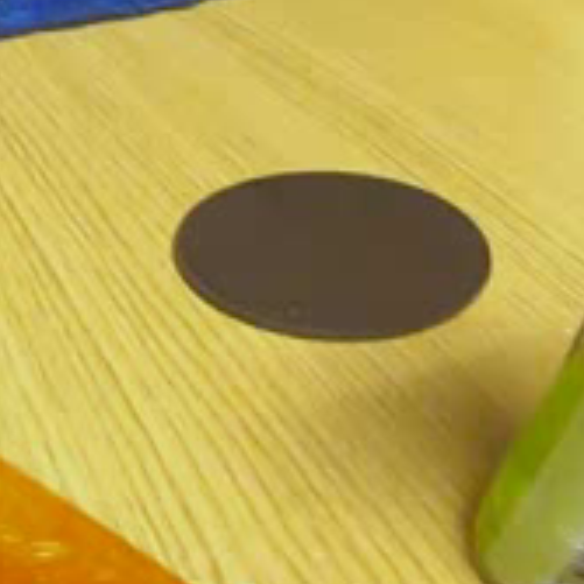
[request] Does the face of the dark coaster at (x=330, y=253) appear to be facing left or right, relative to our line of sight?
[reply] right
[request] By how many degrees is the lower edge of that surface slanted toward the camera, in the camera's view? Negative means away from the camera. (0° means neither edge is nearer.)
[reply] 55
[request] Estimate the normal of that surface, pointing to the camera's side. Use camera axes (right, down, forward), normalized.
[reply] (0.11, -0.79, -0.60)
